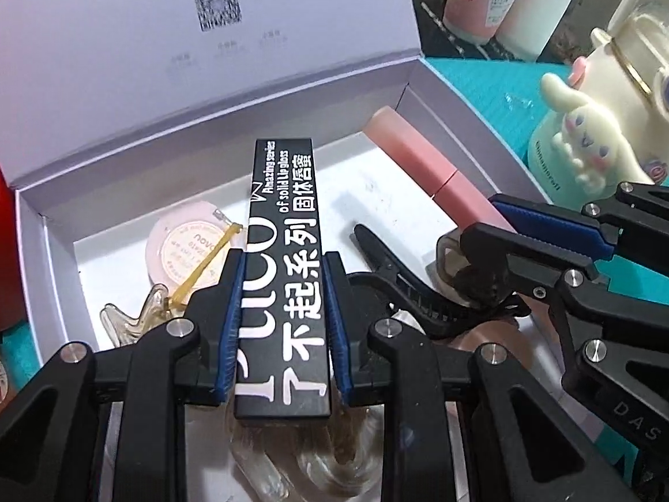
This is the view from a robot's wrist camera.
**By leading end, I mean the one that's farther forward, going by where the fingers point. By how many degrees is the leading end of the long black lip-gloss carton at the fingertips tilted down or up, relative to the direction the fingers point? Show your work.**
Ends: upper [281, 138]; lower [287, 423]
Axis, lower to upper (right, down, forward): x=-0.10, y=-0.87, z=0.49
Fingers: x=-0.15, y=-0.48, z=0.86
Result: up by 31 deg

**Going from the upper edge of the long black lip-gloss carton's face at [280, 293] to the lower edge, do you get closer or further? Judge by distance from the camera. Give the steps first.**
Normal (right, down, forward): x=0.10, y=-0.50, z=-0.86
Result: closer

